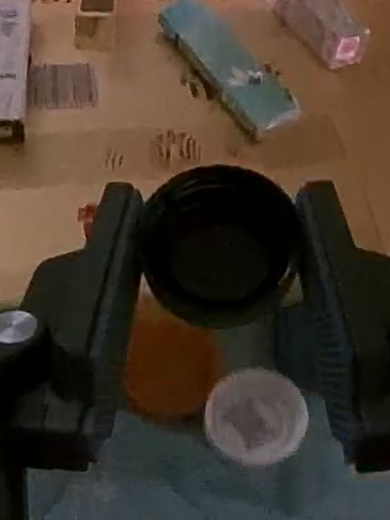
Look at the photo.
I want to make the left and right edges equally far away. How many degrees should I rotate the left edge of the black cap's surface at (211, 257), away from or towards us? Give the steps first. Normal (right, down, forward): (0.00, -0.25, -0.97)
Result: Turn it 1° away from us
